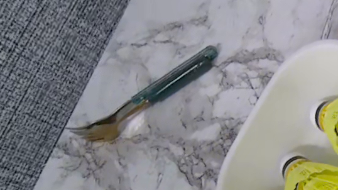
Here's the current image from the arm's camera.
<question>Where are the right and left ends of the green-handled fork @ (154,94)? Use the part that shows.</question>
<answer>(217,50) and (84,143)</answer>
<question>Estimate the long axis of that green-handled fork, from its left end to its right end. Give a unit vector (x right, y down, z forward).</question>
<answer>(0.70, -0.53, -0.48)</answer>
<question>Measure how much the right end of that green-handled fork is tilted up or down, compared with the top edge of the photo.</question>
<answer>Up by 35°.</answer>
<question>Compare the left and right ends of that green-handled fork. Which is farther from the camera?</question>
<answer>Left.</answer>
